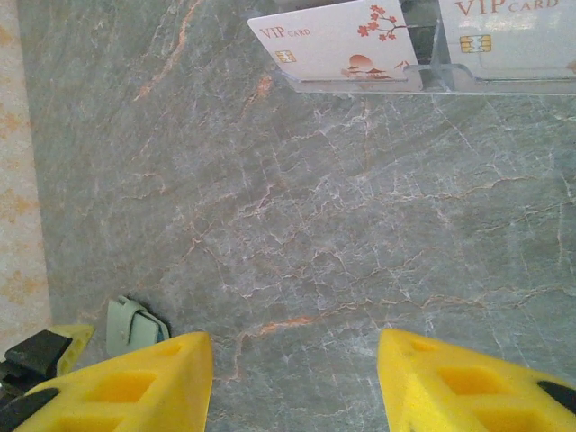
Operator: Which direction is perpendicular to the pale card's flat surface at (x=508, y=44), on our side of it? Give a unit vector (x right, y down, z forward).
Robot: x=-0.41, y=0.89, z=-0.18
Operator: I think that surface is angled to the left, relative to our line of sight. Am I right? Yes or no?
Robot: yes
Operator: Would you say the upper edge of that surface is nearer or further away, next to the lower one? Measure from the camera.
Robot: nearer
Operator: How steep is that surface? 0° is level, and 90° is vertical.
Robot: 61°
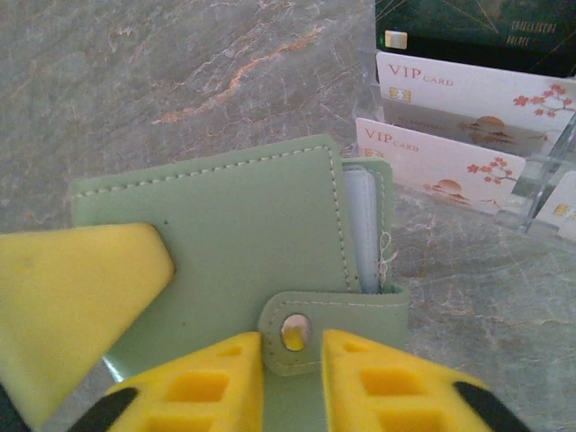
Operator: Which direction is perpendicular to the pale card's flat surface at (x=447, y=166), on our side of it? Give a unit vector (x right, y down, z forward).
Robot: x=-0.52, y=0.77, z=-0.36
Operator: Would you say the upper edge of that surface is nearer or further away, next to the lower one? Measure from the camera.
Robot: nearer
